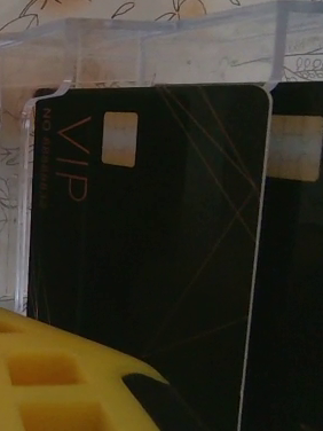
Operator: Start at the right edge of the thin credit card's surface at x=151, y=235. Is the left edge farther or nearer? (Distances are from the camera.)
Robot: farther
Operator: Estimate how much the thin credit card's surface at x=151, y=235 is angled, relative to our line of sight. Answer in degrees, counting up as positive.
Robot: -11
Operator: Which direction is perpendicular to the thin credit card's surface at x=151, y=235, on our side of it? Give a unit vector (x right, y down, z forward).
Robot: [-0.51, 0.14, -0.85]
